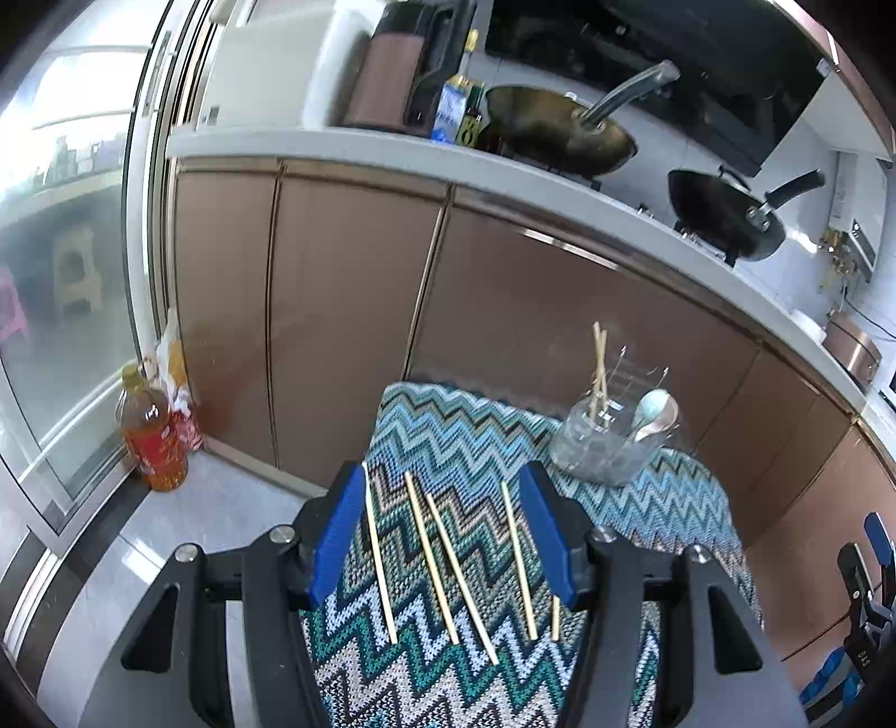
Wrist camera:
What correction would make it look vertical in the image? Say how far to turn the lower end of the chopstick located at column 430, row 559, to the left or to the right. turn it left by 16°
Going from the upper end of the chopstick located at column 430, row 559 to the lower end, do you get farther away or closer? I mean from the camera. closer
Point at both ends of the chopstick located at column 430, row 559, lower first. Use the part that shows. column 456, row 644 and column 406, row 471
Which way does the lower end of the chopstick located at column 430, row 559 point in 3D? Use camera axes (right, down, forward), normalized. [0.28, 0.58, -0.77]
